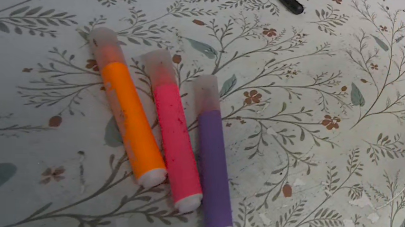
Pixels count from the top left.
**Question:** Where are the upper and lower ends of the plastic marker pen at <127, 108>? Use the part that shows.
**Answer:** <98, 27> and <155, 185>

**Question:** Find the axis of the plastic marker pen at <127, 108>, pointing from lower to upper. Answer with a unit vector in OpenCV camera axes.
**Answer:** [-0.33, -0.79, 0.52]

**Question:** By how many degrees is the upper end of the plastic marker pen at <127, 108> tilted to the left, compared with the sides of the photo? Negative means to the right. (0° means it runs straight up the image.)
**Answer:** 20

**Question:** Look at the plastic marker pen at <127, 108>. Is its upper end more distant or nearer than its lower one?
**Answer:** more distant

